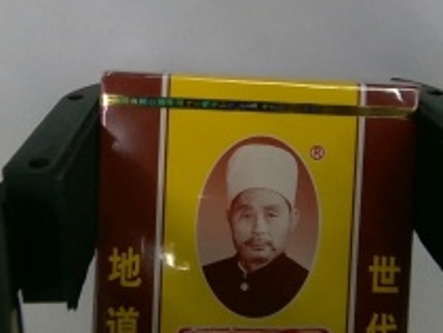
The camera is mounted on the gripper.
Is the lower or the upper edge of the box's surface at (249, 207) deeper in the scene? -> lower
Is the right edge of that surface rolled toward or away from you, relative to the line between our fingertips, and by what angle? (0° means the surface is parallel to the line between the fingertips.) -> 1° away
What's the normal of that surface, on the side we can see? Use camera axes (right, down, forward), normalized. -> (0.05, 0.16, -0.99)
